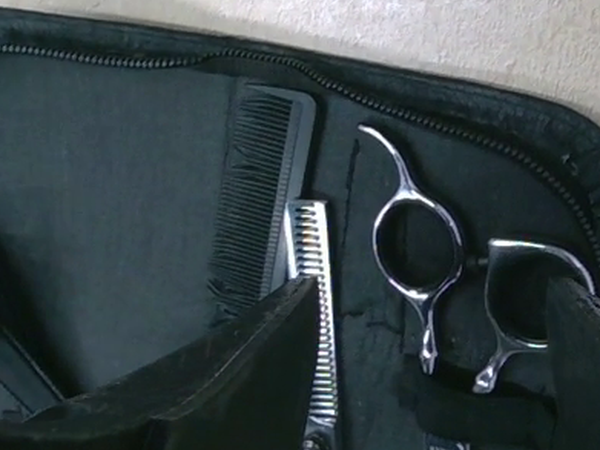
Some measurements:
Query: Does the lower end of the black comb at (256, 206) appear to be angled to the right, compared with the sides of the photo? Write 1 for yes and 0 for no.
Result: 0
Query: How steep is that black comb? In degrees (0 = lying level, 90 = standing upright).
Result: 2 degrees
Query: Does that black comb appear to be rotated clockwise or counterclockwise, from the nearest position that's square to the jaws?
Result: CW
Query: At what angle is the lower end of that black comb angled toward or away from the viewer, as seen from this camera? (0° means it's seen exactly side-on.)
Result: away by 24 degrees
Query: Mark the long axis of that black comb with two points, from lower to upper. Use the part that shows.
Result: (225, 327) and (286, 89)
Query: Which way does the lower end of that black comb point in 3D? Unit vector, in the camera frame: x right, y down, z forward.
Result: [-0.24, 0.88, 0.40]
